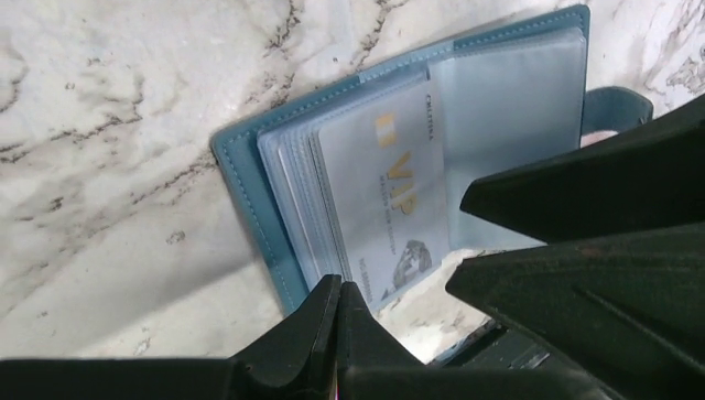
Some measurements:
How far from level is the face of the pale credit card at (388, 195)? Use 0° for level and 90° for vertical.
2 degrees.
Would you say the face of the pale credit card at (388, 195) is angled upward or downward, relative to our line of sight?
Downward.
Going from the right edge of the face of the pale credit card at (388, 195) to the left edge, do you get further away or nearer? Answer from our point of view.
Nearer.
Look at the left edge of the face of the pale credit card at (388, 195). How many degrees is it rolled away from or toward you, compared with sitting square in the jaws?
34 degrees toward me.
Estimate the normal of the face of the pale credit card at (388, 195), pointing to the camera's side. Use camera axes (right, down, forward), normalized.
(0.56, 0.31, -0.77)
